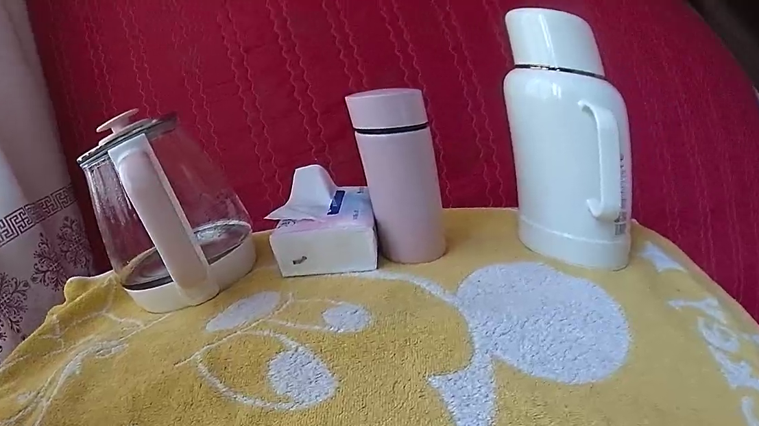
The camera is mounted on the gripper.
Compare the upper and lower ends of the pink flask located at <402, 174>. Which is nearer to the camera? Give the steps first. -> Ends: lower <413, 262>; upper <386, 88>
Axis, upper to lower (right, down, forward): [0.10, 0.93, 0.35]
Result: the upper end
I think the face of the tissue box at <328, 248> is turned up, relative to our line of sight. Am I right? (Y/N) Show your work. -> Normal (right, down, forward): [-0.07, 0.27, -0.96]
Result: N
